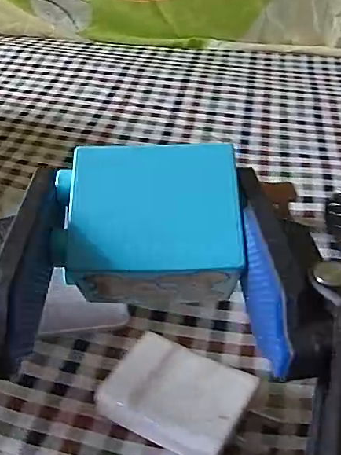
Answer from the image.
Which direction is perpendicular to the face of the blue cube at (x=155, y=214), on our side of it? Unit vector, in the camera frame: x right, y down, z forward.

(-0.03, -0.37, -0.93)

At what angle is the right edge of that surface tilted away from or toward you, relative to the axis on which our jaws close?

5 degrees toward

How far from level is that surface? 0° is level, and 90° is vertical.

26 degrees

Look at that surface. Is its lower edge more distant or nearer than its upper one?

Nearer

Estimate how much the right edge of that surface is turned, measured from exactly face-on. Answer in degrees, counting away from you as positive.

-3

